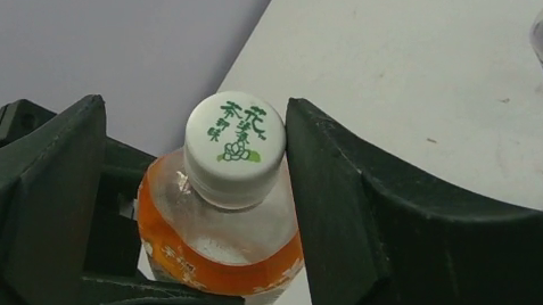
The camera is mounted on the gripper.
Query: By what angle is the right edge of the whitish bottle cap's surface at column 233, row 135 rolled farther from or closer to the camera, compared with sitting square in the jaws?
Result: 0 deg
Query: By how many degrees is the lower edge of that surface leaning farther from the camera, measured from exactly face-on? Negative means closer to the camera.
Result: -25
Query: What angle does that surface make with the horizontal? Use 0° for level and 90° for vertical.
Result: 39 deg
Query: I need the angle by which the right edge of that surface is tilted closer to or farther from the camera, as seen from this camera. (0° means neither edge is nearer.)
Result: farther from the camera by 4 deg
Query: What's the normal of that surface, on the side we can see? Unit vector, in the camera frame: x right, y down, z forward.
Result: [0.13, -0.40, -0.91]
